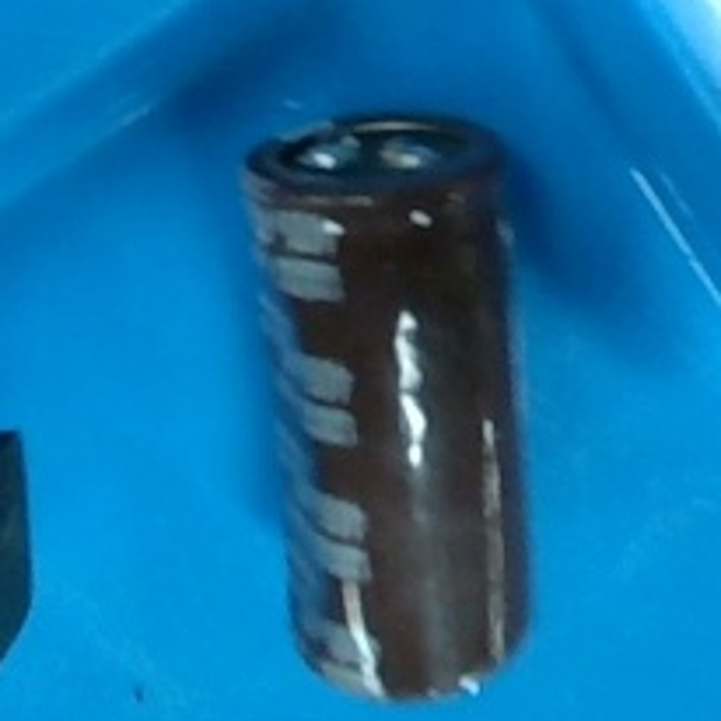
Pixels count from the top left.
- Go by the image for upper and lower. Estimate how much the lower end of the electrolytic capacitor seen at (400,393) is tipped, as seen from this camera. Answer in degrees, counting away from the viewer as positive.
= 29
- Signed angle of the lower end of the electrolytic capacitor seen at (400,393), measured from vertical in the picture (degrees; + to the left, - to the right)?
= -2
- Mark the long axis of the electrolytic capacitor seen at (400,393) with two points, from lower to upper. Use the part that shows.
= (410,701) and (392,115)
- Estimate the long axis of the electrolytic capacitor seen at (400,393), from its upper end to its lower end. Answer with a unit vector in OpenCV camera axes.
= [0.04, 0.89, 0.45]
